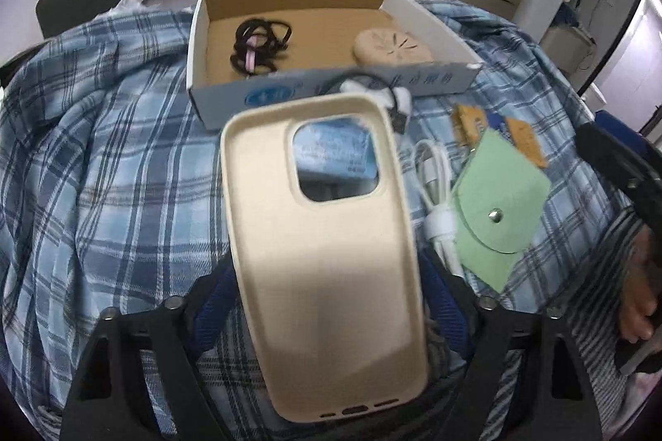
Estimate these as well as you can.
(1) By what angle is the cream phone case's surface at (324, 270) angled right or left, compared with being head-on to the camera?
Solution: 1° right
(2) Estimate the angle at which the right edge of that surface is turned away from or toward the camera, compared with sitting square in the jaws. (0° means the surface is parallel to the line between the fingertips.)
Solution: 2° away
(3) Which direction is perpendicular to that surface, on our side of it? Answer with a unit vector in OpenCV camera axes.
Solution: [0.05, -0.10, -0.99]
